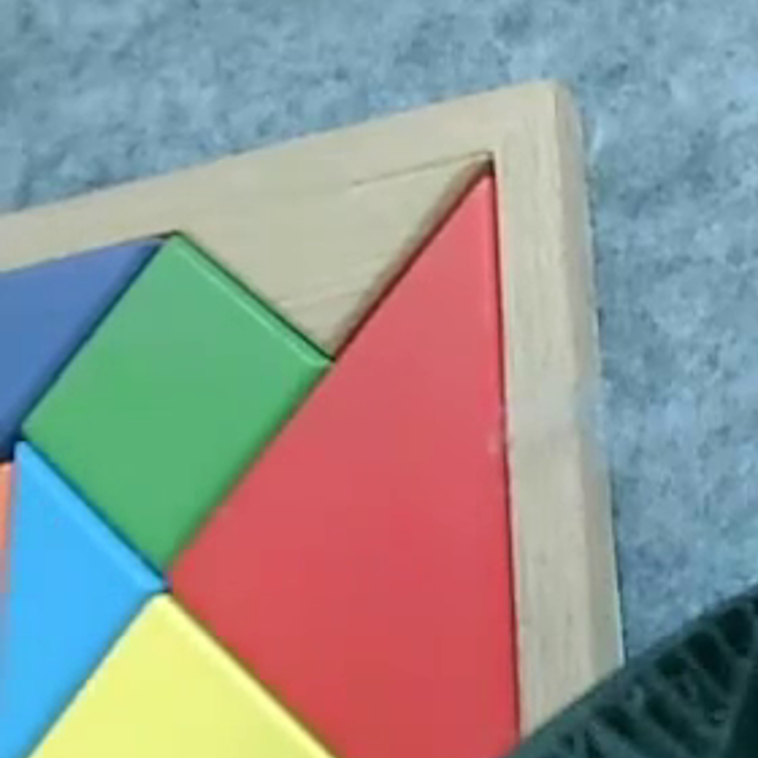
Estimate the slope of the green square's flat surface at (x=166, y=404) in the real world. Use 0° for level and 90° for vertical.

0 degrees

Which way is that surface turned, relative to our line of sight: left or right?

left

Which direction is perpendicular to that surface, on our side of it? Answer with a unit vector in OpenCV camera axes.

(-0.55, -0.25, -0.80)

